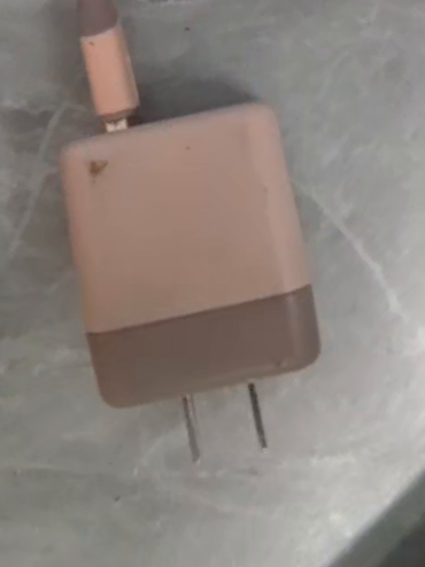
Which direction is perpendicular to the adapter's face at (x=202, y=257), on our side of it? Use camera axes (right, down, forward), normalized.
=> (-0.07, 0.19, -0.98)
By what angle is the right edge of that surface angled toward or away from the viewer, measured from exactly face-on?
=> 5° toward
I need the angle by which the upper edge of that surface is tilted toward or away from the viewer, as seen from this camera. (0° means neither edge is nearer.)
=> 9° toward
